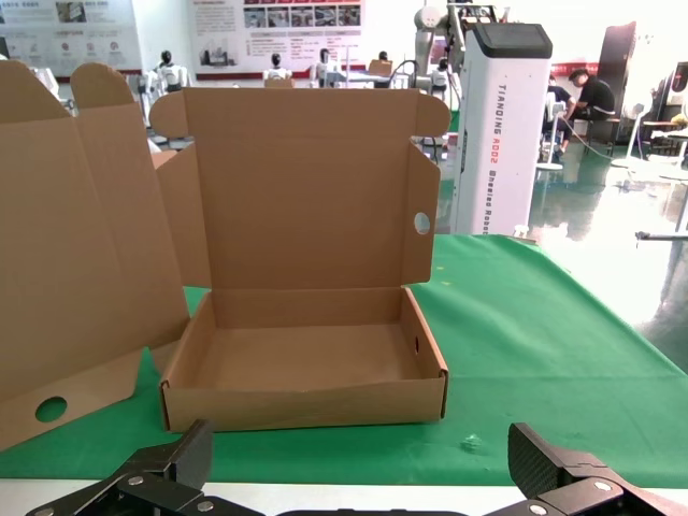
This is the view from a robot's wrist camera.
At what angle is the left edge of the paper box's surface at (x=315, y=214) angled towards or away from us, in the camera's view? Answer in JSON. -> {"direction": "towards", "degrees": 1}
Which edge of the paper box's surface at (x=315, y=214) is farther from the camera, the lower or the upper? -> lower
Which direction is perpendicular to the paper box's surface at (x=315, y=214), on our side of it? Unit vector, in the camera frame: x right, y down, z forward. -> x=0.08, y=0.39, z=-0.92
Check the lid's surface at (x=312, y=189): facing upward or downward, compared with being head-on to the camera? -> down
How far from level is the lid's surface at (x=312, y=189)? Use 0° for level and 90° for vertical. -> 88 degrees
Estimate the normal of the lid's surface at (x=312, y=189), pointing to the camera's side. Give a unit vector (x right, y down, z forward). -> x=0.07, y=0.40, z=-0.91
